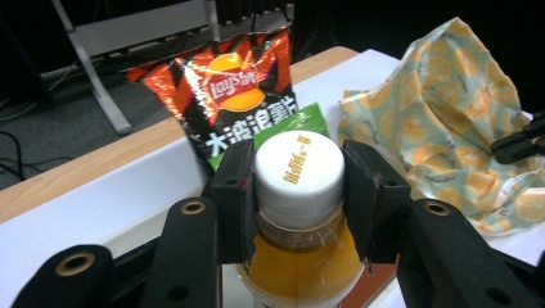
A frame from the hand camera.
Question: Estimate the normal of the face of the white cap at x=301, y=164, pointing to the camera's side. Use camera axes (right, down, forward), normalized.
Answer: [-0.02, -0.70, -0.71]

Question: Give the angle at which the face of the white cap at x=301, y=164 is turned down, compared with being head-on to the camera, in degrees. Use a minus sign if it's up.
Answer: -42

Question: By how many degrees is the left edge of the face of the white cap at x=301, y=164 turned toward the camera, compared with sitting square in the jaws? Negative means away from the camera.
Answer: -1

